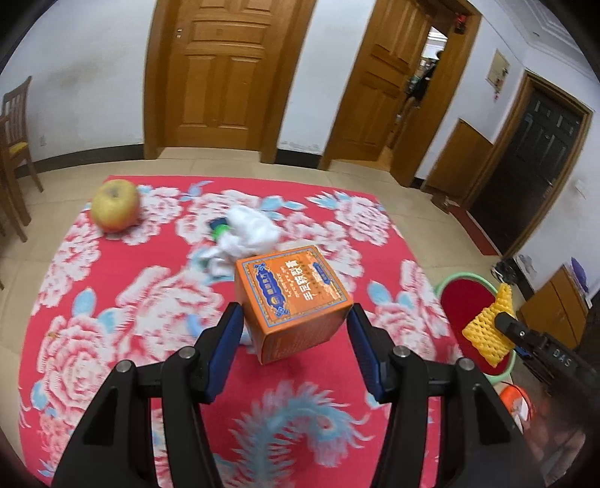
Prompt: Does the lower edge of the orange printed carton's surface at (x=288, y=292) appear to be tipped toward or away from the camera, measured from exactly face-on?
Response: toward

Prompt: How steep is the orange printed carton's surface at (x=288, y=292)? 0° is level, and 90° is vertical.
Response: 6°

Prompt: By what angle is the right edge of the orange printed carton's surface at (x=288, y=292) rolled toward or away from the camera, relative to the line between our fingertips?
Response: away by 8°

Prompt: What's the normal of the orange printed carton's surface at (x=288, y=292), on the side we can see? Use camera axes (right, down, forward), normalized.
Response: [0.16, -0.67, -0.73]

